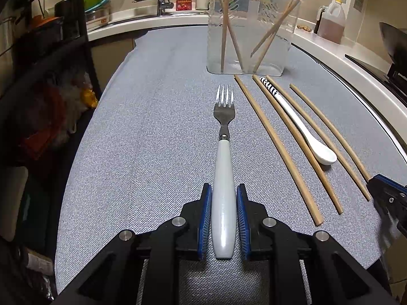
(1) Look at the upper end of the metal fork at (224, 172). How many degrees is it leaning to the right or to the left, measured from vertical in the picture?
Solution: 0 deg
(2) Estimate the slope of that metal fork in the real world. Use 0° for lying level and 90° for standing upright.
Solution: 5 deg
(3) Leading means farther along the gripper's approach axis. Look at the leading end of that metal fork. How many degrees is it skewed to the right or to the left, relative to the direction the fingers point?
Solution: 0 deg
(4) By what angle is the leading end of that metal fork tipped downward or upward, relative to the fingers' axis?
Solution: up by 27 deg
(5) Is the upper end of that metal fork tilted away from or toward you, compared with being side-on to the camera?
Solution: away
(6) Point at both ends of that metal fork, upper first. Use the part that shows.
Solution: (224, 85) and (224, 258)
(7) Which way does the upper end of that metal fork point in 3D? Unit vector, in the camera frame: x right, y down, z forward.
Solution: x=0.09, y=-0.71, z=0.70
